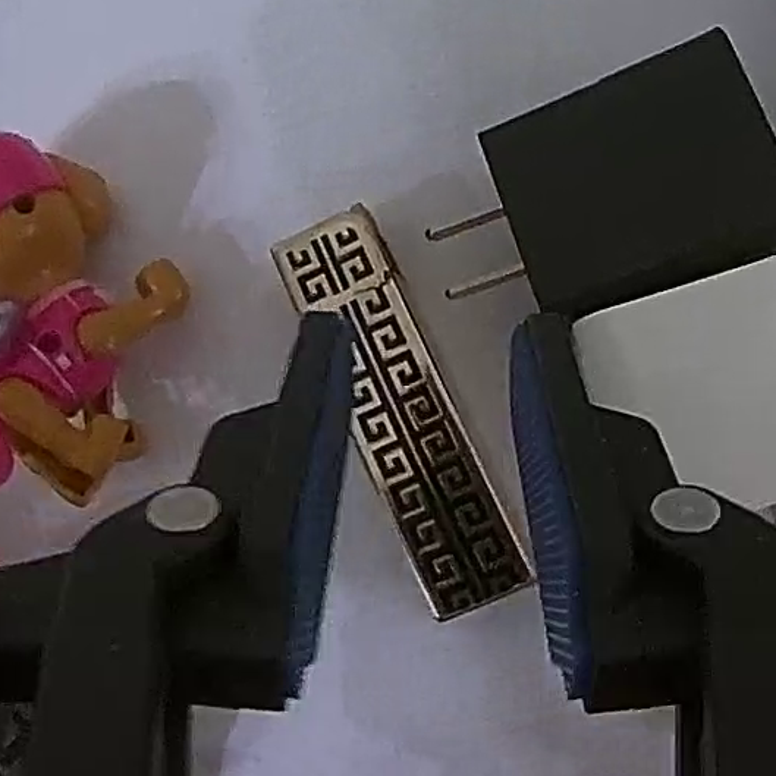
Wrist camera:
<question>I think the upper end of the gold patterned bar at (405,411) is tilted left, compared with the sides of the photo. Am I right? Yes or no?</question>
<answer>Yes</answer>
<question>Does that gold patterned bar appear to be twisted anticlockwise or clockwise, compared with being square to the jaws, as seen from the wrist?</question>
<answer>Anticlockwise</answer>
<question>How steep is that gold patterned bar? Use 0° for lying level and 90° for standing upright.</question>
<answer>0 degrees</answer>
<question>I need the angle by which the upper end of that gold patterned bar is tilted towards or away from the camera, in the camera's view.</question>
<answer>6 degrees away from the camera</answer>
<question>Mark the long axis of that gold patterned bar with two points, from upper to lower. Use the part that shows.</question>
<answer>(329,216) and (485,604)</answer>
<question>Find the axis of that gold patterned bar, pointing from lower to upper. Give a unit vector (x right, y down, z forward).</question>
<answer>[-0.36, -0.92, 0.13]</answer>
